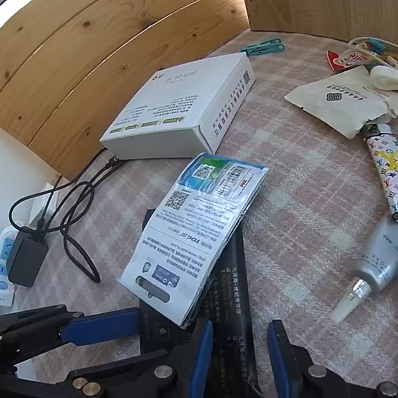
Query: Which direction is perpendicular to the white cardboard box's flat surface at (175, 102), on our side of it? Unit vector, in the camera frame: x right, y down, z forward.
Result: [-0.43, -0.51, -0.75]
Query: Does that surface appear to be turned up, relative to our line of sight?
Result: yes
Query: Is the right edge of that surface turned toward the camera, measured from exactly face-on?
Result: yes
